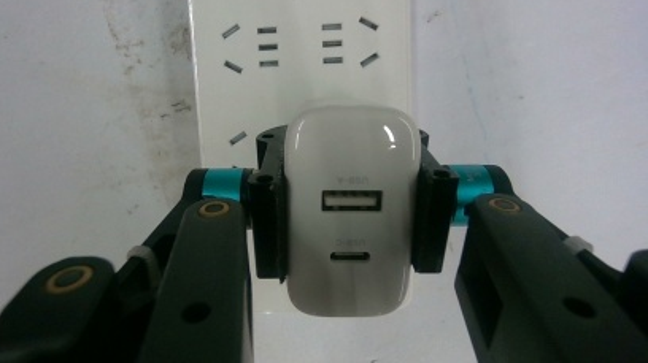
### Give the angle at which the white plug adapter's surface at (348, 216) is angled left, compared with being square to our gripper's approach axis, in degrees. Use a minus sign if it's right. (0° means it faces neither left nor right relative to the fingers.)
2

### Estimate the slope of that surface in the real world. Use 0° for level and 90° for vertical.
5 degrees.

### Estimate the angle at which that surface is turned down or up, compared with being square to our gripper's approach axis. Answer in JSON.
{"direction": "up", "degrees": 5}

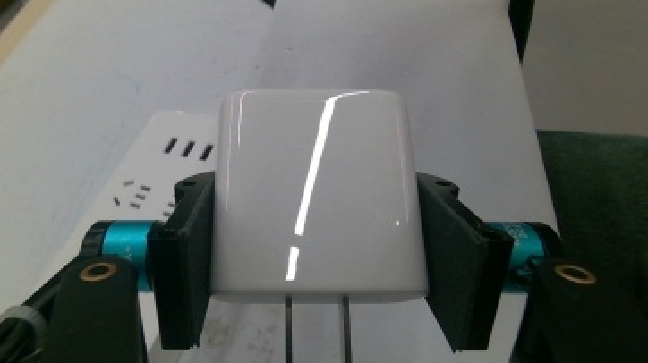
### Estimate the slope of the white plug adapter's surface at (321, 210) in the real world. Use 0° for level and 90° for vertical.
22 degrees.

